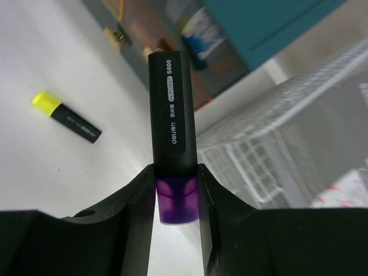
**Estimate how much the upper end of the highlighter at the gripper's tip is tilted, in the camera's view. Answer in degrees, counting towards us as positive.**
2

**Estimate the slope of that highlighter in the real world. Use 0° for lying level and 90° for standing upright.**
9°

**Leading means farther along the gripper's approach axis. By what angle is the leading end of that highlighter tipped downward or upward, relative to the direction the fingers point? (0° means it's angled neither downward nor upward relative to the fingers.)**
Up by 42°

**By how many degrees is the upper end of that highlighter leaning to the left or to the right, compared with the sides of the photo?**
Left by 4°

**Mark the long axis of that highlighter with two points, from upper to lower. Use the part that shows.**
(168,51) and (180,224)

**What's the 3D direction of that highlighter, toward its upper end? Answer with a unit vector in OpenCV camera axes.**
[-0.07, -1.00, -0.03]

